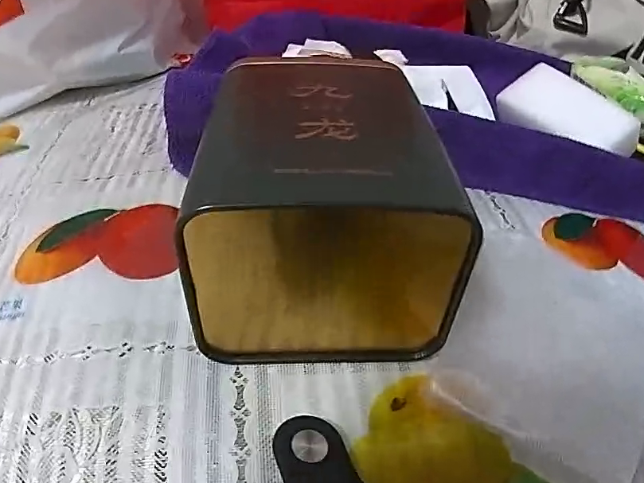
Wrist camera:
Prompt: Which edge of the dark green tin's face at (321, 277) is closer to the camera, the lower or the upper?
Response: The upper edge.

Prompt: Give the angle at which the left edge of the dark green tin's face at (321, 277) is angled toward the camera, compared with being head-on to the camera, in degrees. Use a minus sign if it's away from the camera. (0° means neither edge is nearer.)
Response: 4

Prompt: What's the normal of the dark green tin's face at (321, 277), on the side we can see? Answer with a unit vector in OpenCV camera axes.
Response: x=0.05, y=0.63, z=-0.78

